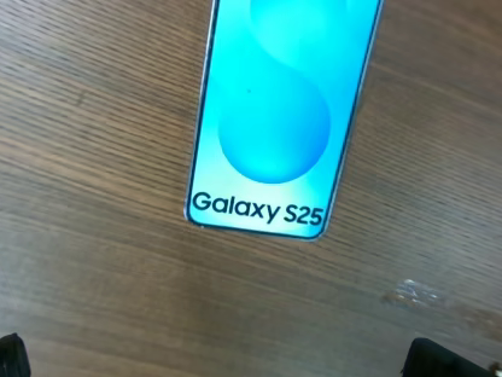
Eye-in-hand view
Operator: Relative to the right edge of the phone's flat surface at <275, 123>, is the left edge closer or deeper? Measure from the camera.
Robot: closer
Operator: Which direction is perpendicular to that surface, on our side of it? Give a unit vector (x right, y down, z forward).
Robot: [0.14, 0.23, -0.96]
